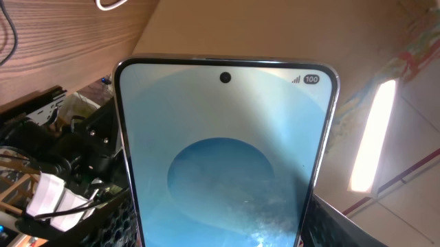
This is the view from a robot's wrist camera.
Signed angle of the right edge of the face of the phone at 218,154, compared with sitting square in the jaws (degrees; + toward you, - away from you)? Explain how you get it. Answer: Normal (right, down, forward): [-0.01, 0.36, -0.93]
Line between the fingertips: [1.00, 0.01, 0.00]
Result: 0
